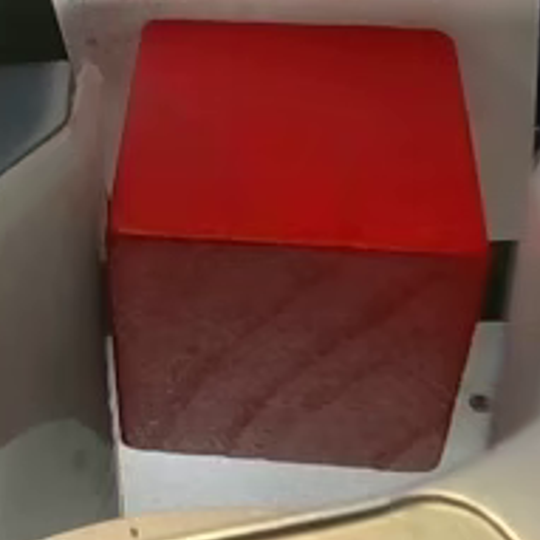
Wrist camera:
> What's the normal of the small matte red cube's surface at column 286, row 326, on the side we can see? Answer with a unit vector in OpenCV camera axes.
(-0.03, 0.65, -0.76)
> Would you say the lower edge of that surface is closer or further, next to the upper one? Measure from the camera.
further
